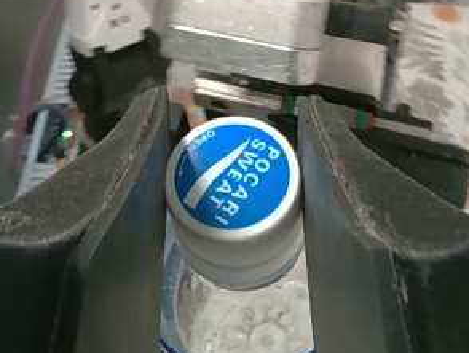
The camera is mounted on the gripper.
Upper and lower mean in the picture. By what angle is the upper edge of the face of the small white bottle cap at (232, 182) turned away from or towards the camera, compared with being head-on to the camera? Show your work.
Normal (right, down, forward): x=-0.08, y=-0.33, z=-0.94
Result: away by 19°
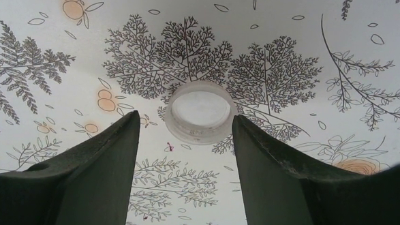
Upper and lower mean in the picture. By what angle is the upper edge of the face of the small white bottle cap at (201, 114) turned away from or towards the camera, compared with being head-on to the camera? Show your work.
Normal (right, down, forward): x=-0.01, y=0.63, z=-0.78
Result: towards by 39°
